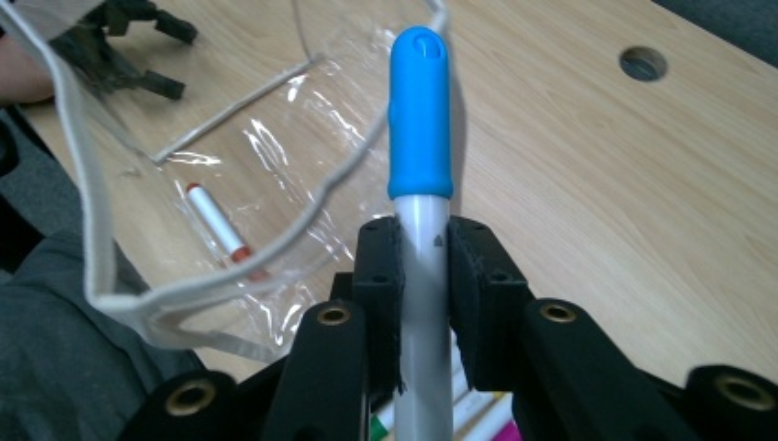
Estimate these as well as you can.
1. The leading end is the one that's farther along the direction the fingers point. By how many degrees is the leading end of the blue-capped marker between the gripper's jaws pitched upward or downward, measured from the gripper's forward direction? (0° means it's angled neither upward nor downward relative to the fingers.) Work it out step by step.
Ends: upper (418, 28); lower (422, 198)
Axis, lower to upper (right, down, forward): [-0.01, -0.98, 0.17]
Fingers: [-0.01, -0.31, 0.95]
Result: upward by 62°
